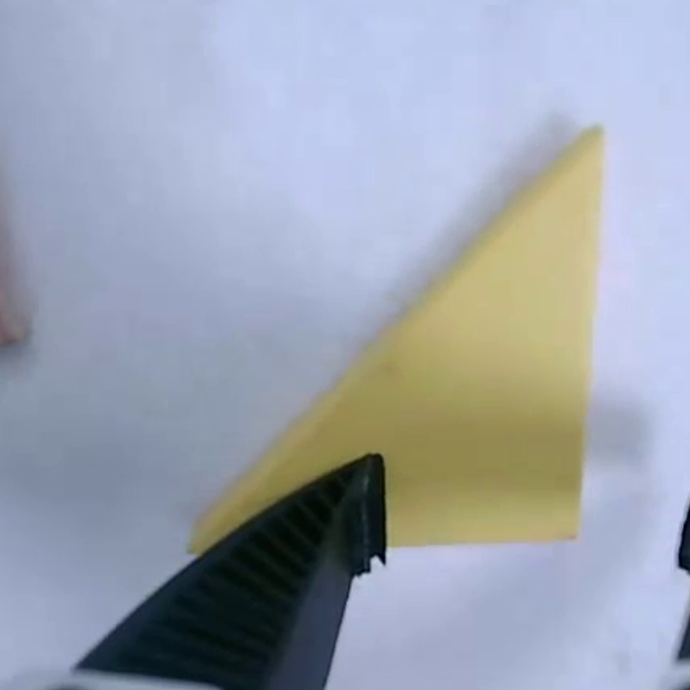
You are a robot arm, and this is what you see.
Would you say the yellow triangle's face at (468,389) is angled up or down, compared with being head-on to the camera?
Down.

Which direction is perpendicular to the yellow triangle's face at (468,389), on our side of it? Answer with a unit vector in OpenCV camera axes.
x=-0.05, y=0.31, z=-0.95

